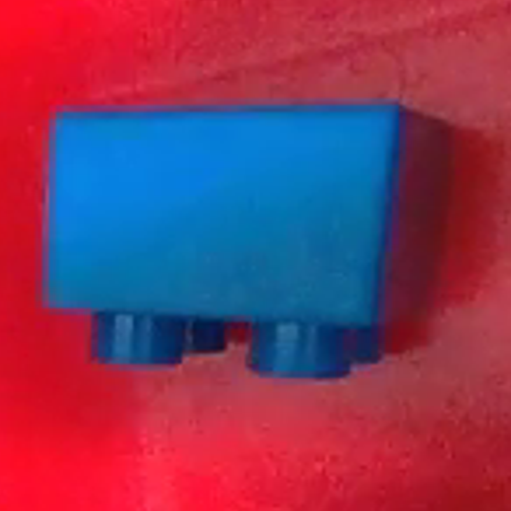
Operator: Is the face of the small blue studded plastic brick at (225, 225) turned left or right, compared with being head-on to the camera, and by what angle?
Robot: 15° left
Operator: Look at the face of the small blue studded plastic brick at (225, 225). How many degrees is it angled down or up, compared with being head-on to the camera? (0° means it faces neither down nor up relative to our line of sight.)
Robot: 2° down
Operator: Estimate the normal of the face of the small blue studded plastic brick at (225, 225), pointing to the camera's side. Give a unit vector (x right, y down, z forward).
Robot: x=-0.24, y=0.05, z=-0.97
